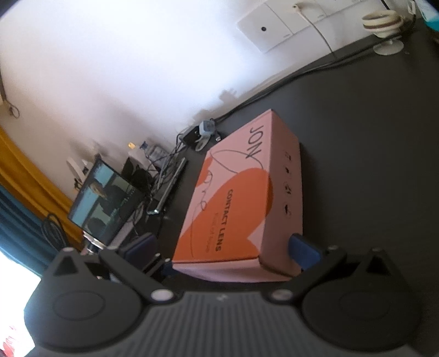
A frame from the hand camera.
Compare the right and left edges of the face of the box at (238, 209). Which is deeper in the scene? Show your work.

Normal (right, down, forward): (-0.70, -0.53, -0.48)
Result: Left

